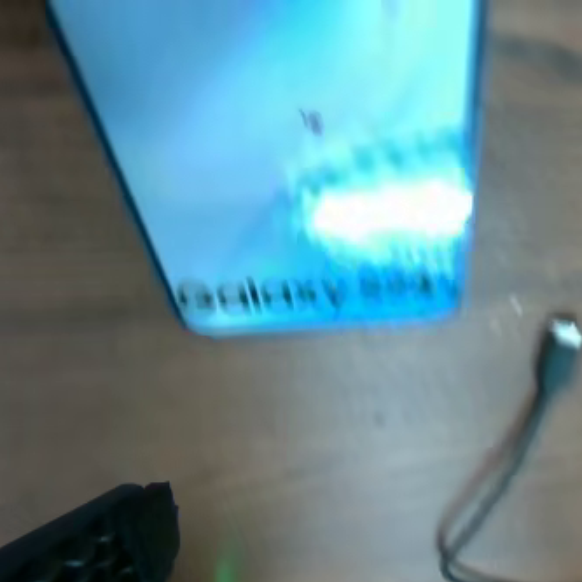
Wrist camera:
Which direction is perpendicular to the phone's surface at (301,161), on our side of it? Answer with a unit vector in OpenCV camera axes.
(-0.05, 0.69, -0.72)
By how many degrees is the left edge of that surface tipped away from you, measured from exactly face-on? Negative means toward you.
4
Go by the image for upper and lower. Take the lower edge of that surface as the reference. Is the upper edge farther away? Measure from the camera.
no
